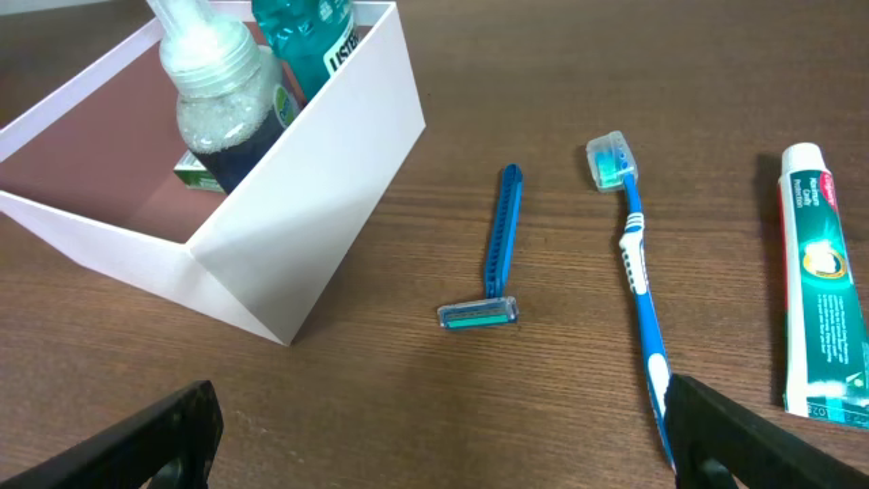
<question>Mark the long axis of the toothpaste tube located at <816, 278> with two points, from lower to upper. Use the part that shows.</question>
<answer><834, 422> and <801, 143></answer>
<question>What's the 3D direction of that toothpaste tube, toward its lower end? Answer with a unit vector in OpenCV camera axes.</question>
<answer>(-0.32, 0.82, -0.48)</answer>
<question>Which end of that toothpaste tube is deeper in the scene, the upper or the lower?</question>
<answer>The upper end</answer>
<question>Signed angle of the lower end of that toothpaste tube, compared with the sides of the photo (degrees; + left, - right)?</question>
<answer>-7</answer>
